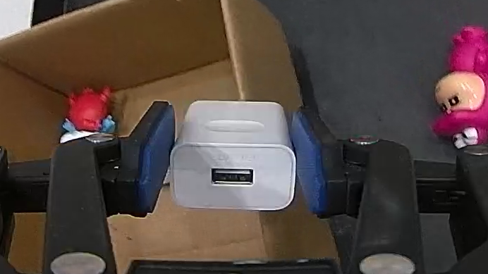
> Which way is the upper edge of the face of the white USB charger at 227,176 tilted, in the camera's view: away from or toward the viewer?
Toward the viewer.
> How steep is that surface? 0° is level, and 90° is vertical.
39°.
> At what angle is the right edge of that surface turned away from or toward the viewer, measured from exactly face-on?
6° toward the viewer.
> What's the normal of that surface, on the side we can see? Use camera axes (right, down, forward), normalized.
[-0.06, 0.48, -0.87]
